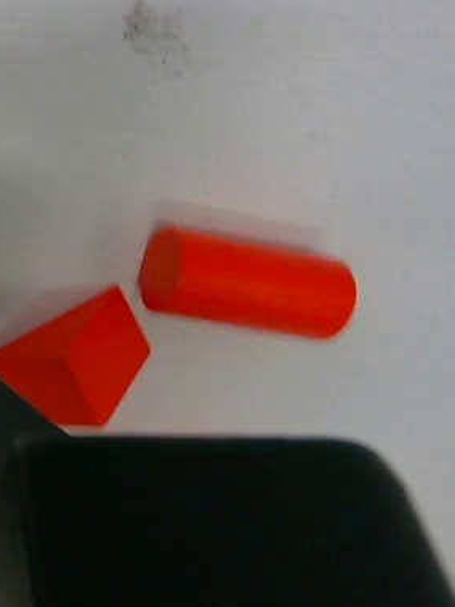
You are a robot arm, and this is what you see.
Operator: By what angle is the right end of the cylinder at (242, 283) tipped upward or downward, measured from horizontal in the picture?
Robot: 11° down
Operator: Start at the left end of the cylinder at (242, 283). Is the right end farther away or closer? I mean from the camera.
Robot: Farther away
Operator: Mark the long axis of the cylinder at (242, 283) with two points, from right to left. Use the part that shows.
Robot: (355, 306) and (142, 263)
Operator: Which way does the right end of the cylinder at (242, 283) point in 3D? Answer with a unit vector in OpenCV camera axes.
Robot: x=0.86, y=0.18, z=0.48
